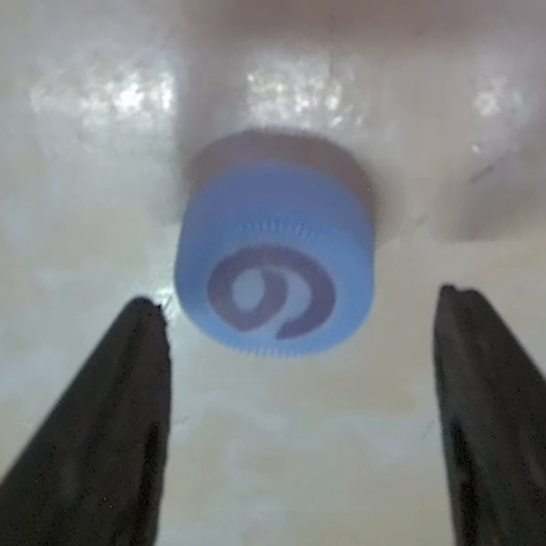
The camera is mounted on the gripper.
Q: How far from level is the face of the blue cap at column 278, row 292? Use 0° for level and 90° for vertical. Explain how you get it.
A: Normal (right, down, forward): [-0.07, 0.77, -0.63]
Up: [-0.09, 0.77, -0.63]
Result: 1°
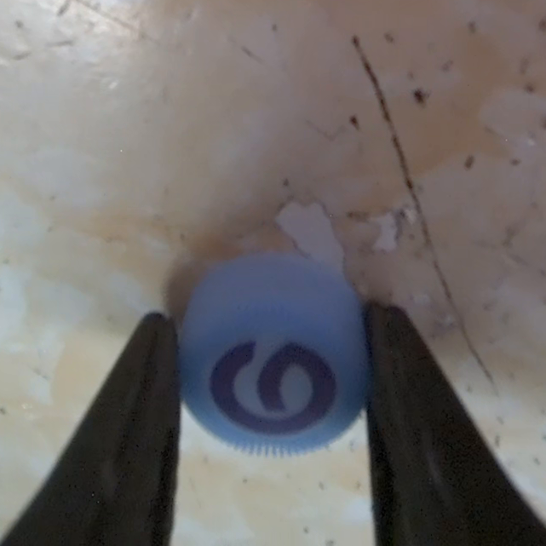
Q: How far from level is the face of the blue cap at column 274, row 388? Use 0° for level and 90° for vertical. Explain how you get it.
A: Normal (right, down, forward): [-0.03, 0.66, -0.75]
Up: [-0.06, 0.69, -0.72]
Result: 3°
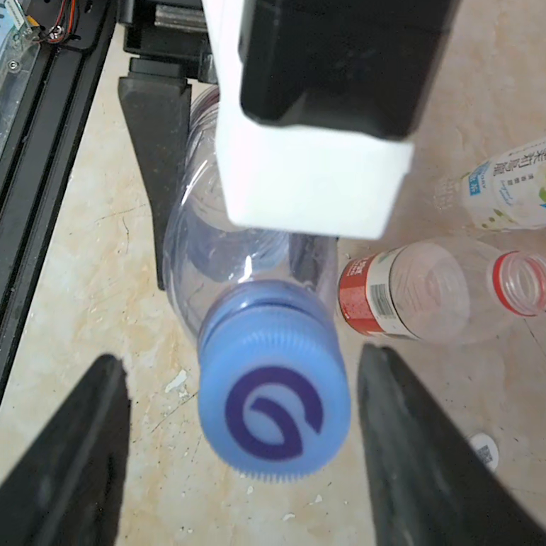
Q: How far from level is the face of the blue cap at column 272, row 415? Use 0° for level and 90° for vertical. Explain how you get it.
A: Normal (right, down, forward): [0.06, 0.46, -0.89]
Up: [0.24, -0.04, -0.97]
Result: 31°
